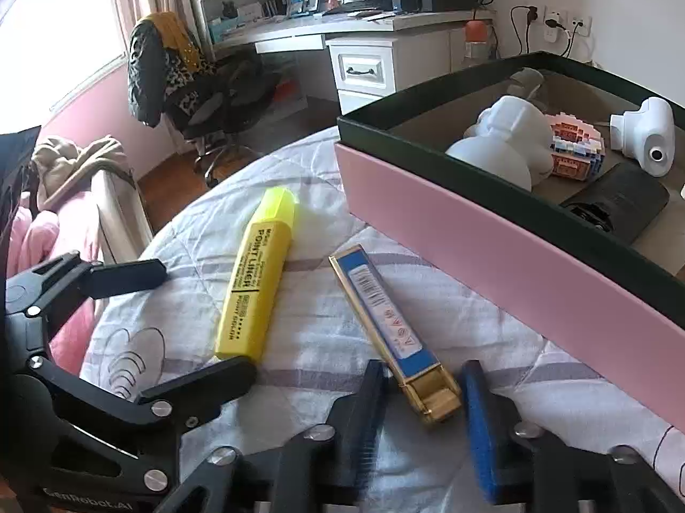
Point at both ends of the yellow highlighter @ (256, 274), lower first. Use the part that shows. (237, 362) and (283, 187)
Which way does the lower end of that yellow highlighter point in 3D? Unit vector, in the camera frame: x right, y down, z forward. [-0.08, 0.78, -0.63]
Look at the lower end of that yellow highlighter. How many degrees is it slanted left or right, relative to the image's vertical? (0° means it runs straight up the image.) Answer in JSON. {"direction": "left", "degrees": 15}
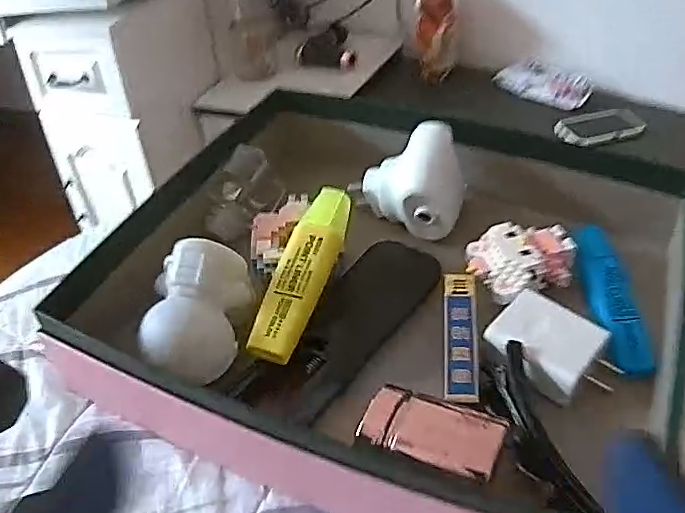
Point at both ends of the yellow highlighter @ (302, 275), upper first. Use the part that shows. (340, 189) and (265, 361)
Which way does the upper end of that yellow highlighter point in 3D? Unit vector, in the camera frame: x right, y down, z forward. [0.30, -0.76, 0.58]
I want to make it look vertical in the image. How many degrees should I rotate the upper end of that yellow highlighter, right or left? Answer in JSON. {"turn": "left", "degrees": 23}
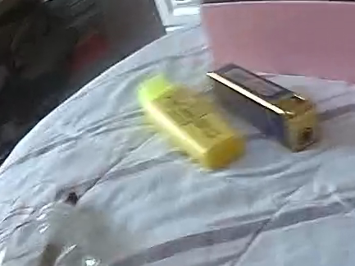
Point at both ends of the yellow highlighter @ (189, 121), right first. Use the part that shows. (236, 161) and (143, 81)
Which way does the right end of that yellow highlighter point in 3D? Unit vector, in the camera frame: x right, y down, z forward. [0.40, 0.37, -0.84]
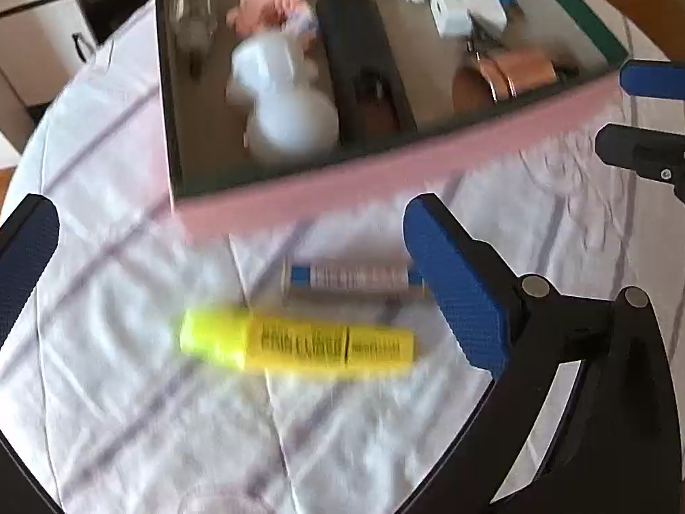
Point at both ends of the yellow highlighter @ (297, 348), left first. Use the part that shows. (181, 327) and (414, 356)
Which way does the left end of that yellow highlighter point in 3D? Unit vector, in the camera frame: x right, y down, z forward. [-0.98, -0.12, -0.12]
